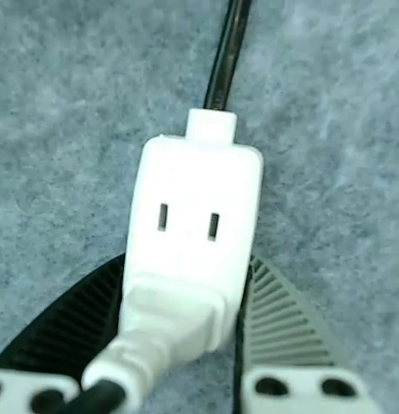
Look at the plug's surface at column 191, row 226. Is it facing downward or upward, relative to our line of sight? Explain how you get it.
Normal (right, down, forward): [-0.11, 0.19, -0.98]
Result: Down
